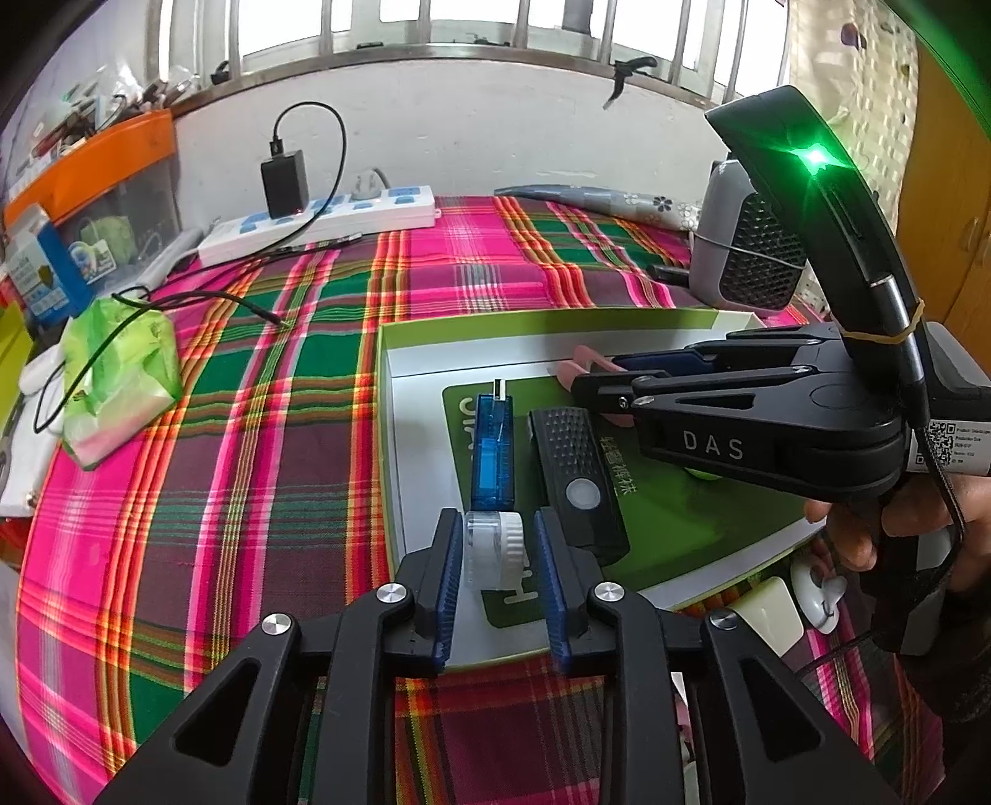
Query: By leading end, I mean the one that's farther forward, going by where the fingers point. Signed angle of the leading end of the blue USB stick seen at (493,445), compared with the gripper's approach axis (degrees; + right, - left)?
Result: 1
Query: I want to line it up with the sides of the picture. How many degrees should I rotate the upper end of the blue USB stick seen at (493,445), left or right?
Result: Turn it left by 1 degree.
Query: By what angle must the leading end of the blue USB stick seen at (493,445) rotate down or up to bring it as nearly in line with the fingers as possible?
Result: Turn it down by 36 degrees.
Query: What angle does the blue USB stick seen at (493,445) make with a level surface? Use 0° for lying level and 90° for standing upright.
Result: 1 degree.
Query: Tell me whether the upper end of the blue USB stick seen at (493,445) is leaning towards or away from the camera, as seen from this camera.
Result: Away from the camera.
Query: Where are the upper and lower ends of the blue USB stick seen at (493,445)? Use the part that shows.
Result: (493,380) and (492,511)
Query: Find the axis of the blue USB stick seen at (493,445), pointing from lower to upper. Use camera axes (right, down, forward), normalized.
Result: (0.01, -0.75, 0.66)
